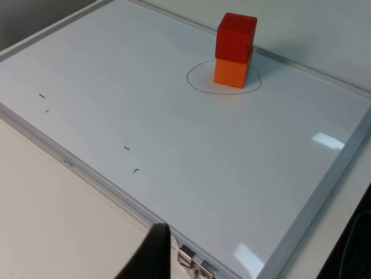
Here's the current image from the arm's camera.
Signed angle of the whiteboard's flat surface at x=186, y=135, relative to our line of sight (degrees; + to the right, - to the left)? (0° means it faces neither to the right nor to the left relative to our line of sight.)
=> -2
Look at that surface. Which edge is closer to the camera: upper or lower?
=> Lower.
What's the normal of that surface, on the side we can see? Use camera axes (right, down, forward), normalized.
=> [-0.03, -0.67, -0.74]
